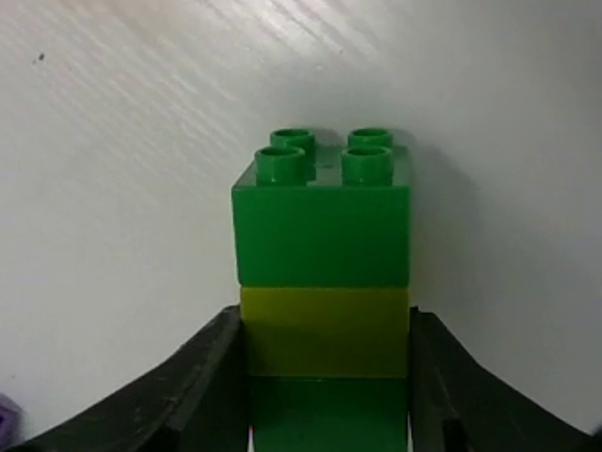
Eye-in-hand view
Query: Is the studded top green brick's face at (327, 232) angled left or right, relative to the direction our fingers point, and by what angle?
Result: 3 degrees left
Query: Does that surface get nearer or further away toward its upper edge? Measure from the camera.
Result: nearer
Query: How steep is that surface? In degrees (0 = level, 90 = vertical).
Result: 2 degrees
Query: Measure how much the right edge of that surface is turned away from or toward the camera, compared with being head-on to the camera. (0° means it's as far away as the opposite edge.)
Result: 5 degrees toward the camera
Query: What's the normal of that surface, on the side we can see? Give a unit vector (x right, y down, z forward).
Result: (-0.12, 0.36, -0.92)
